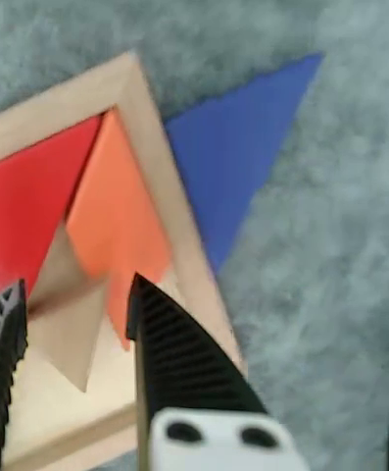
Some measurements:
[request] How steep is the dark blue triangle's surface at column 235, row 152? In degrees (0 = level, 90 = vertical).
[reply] 1°.
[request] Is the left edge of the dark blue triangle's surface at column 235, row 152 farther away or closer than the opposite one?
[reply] Closer.
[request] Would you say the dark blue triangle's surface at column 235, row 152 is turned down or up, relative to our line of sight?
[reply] Down.
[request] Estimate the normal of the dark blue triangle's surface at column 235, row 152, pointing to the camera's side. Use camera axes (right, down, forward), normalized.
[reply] (0.23, 0.46, -0.86)
